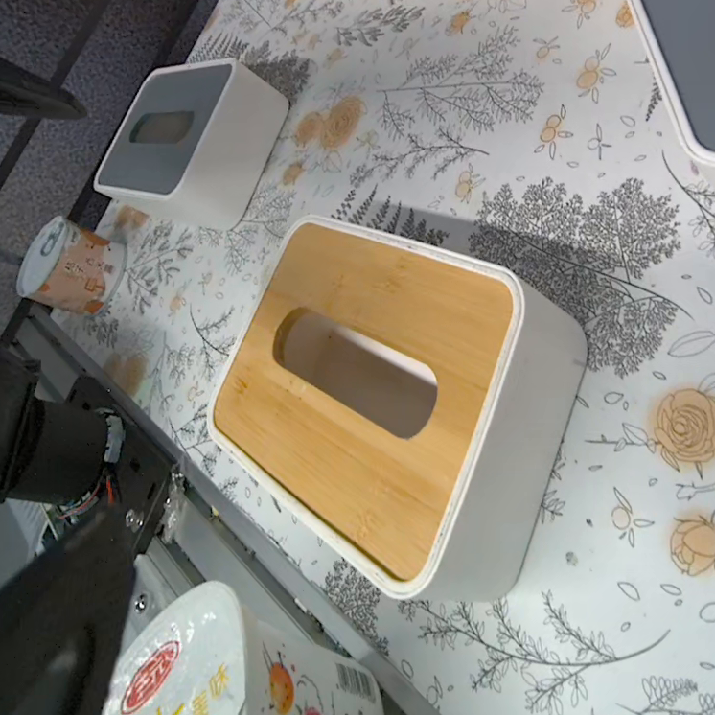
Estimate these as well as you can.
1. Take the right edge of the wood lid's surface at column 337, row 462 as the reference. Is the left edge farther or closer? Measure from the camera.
farther
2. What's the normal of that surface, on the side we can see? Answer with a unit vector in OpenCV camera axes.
[-0.67, -0.26, -0.69]
